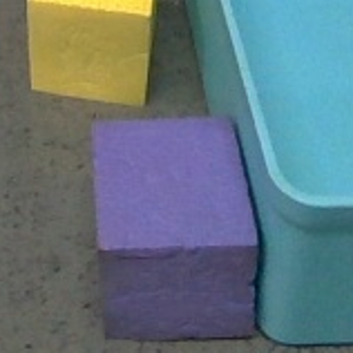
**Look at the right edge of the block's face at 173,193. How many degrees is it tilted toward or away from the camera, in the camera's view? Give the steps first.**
Normal (right, down, forward): x=0.09, y=-0.59, z=-0.80
Result: 6° away from the camera

